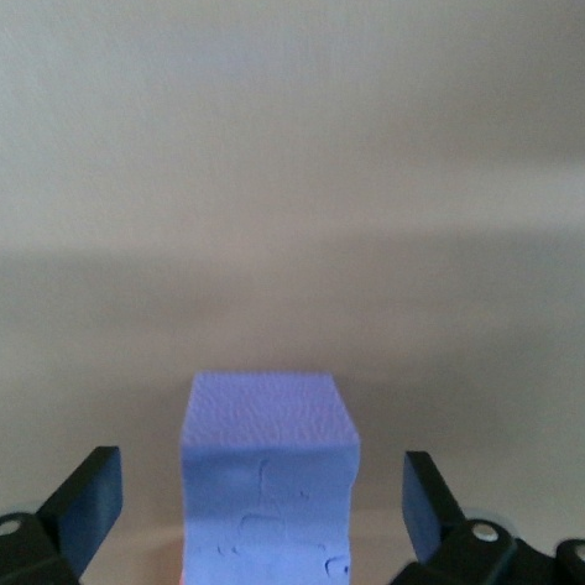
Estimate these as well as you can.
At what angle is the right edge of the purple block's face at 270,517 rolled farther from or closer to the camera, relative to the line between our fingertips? 4 deg farther from the camera.
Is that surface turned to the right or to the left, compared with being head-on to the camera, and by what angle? 3 deg to the right.
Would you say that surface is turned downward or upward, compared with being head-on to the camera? Downward.
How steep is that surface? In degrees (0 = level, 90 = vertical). 2 deg.
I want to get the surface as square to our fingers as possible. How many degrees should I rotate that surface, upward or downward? Turn it 8 deg upward.
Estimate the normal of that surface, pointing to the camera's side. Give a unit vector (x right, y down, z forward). [0.08, 0.22, -0.97]
